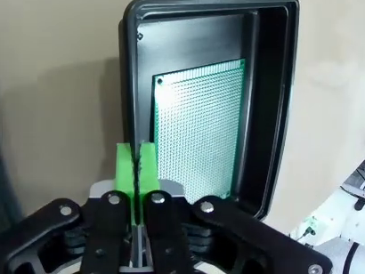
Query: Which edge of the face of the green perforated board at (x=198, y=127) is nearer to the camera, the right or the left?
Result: the left edge
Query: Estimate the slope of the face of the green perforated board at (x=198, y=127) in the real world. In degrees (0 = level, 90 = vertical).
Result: 5°
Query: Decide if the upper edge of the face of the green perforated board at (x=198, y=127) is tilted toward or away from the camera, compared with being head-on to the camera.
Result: toward the camera
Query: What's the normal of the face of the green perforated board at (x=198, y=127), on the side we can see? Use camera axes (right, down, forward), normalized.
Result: (0.57, 0.42, -0.70)
